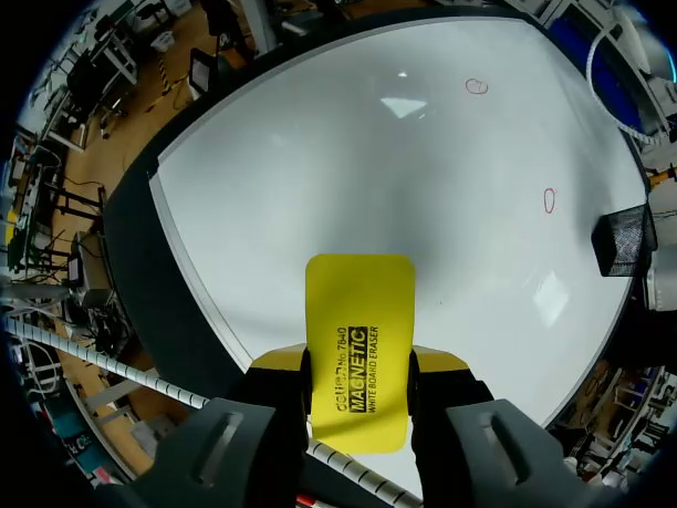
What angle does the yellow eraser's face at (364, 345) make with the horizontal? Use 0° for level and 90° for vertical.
5 degrees
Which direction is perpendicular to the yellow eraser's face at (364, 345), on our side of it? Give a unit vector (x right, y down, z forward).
x=-0.08, y=-0.14, z=-0.99
